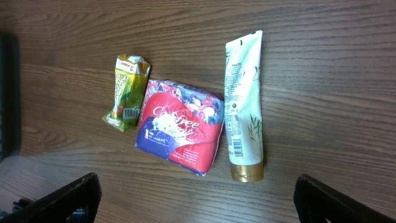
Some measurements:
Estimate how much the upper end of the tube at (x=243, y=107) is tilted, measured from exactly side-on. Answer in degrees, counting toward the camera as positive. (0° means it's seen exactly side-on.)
-1
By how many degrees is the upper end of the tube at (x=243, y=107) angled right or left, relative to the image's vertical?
2° left
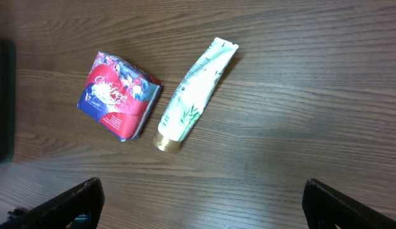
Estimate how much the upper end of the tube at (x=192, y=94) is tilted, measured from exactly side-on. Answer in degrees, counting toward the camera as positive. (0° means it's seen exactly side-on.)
6
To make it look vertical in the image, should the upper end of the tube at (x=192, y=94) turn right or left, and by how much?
turn it 31° left
